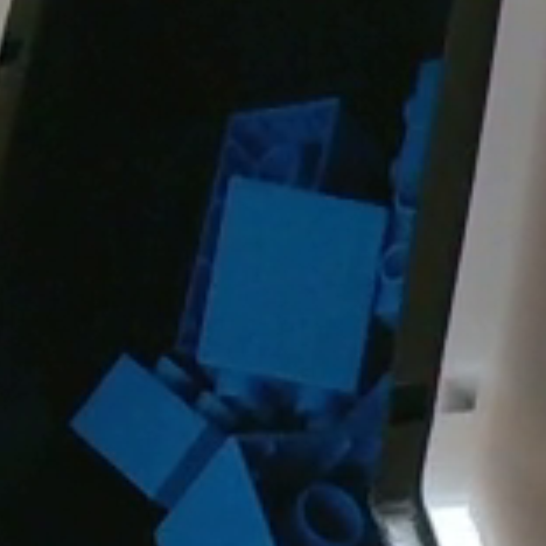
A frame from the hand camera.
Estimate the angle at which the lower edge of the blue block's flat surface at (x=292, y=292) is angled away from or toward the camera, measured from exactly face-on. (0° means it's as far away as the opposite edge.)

18 deg toward the camera.

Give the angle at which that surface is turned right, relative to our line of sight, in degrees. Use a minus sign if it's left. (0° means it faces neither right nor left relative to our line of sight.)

-7

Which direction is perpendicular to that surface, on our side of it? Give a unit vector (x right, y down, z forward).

x=-0.13, y=-0.32, z=-0.94

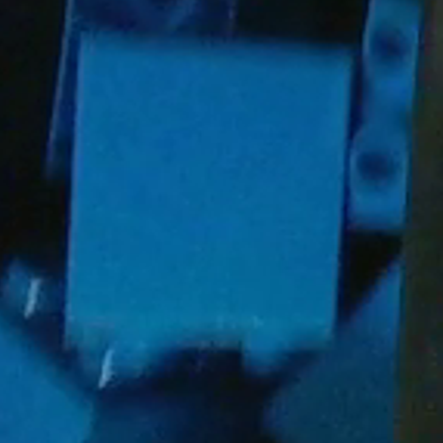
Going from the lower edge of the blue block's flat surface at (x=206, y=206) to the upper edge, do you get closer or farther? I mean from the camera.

Closer.

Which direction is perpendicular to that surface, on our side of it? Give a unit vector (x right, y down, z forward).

x=-0.18, y=0.18, z=-0.97

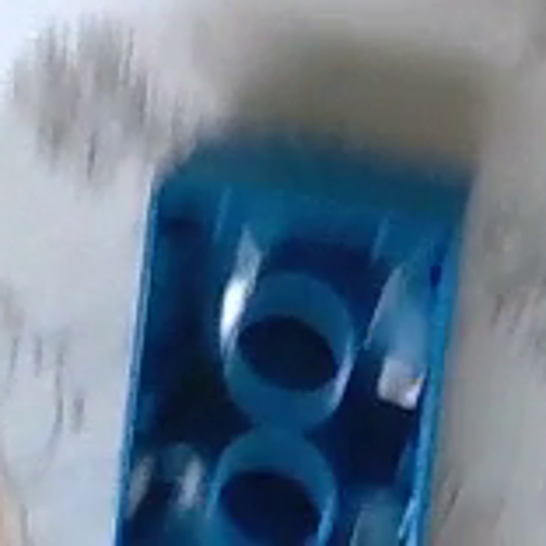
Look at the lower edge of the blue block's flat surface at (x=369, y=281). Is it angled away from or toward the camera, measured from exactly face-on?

Away from the camera.

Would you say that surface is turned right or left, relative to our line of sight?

Left.

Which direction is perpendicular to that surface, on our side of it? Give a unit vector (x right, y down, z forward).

x=-0.20, y=0.41, z=-0.89

